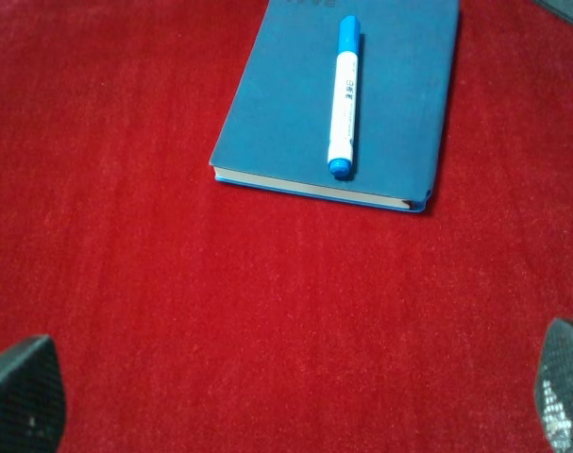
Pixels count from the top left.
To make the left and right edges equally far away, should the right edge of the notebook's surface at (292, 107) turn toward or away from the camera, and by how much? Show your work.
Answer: Normal (right, down, forward): [-0.04, -0.49, -0.87]
Result: turn it 3 degrees away from the camera
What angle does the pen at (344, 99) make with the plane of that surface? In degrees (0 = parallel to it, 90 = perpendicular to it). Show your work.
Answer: Ends: upper (350, 15); lower (338, 177)
Axis, lower to upper (right, down, forward): [0.10, -0.86, 0.49]
Other normal: [-0.04, -0.49, -0.87]
Result: 1 degree
